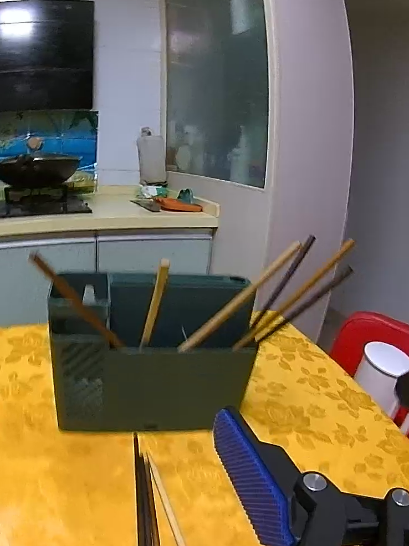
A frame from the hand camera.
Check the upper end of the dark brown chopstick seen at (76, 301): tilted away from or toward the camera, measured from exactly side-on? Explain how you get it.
Ends: upper (31, 253); lower (121, 349)
Axis, lower to upper (right, down, forward): [-0.32, -0.67, -0.67]
Result: toward the camera

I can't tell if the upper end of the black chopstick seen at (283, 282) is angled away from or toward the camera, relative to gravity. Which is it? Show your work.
Ends: upper (313, 235); lower (251, 329)
Axis, lower to upper (right, down, forward): [0.57, -0.82, 0.01]
Up: [0.12, -0.94, -0.31]
Result: away from the camera

